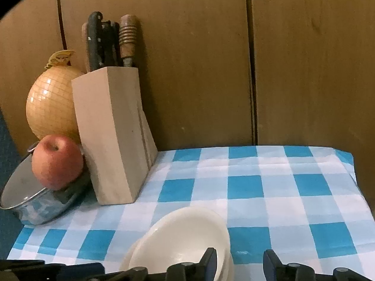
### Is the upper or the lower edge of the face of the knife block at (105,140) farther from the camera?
The lower edge.

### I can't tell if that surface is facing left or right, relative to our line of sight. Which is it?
Left.

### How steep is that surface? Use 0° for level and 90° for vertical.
77 degrees.

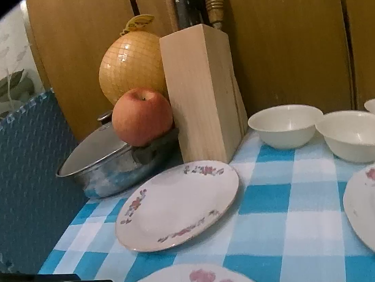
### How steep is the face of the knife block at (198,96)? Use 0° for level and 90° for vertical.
77 degrees.

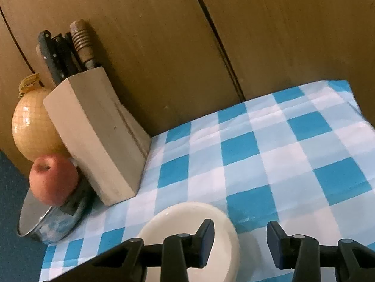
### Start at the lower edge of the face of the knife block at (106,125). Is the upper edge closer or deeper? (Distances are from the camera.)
Deeper.

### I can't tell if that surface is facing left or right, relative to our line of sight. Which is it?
Right.

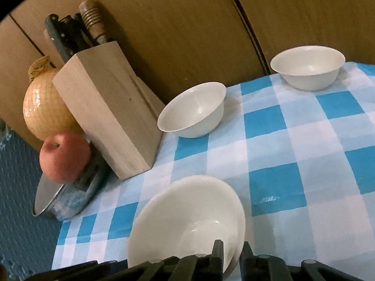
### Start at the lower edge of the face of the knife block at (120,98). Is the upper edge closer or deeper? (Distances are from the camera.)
Deeper.

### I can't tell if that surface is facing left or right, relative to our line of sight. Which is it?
Right.

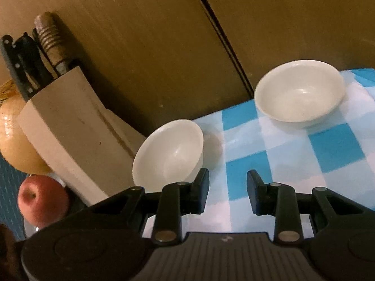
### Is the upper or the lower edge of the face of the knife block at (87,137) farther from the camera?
The upper edge.

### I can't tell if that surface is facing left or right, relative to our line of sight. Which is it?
Right.

